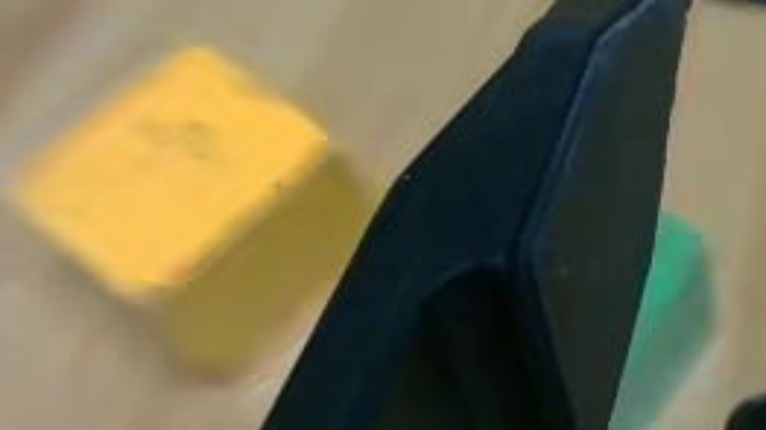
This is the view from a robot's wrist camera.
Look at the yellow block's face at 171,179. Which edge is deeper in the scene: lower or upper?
upper

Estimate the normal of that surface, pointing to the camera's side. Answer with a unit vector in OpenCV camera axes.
[-0.24, -0.48, -0.85]

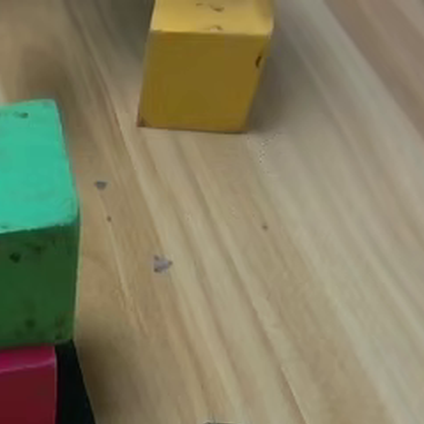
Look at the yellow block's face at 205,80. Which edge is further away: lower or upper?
lower

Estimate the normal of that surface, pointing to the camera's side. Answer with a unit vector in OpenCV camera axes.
[-0.06, 0.65, -0.76]

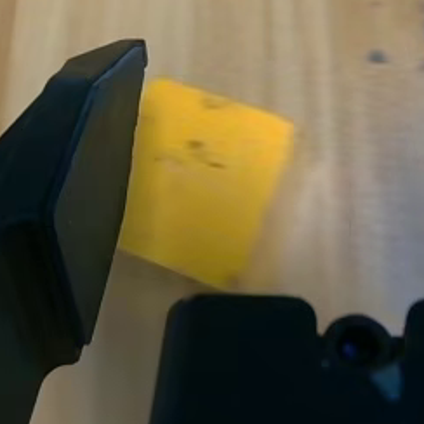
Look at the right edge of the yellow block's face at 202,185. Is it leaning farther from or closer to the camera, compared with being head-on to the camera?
closer

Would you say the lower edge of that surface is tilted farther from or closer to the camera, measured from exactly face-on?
closer

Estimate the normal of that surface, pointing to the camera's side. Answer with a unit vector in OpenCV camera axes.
[-0.22, -0.14, -0.97]

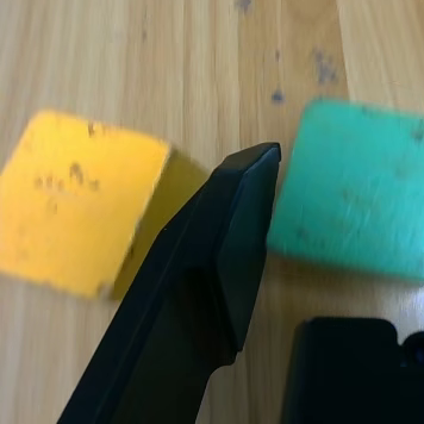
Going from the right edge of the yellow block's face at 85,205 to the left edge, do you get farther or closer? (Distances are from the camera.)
farther

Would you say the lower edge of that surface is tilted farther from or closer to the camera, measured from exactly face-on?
closer

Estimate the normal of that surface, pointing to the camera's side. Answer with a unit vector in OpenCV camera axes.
[-0.30, -0.23, -0.92]

